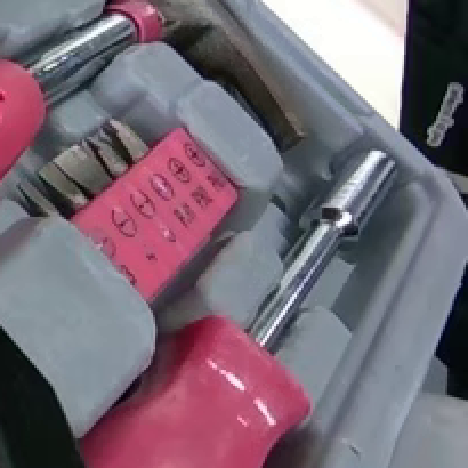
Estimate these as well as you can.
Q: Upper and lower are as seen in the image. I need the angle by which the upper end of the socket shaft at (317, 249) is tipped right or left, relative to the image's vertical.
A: 34 degrees right
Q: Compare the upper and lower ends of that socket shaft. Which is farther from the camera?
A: The upper end
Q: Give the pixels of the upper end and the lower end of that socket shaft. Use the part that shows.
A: (382, 152) and (256, 341)
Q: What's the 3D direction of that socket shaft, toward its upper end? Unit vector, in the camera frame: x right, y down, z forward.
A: (0.35, -0.49, 0.79)
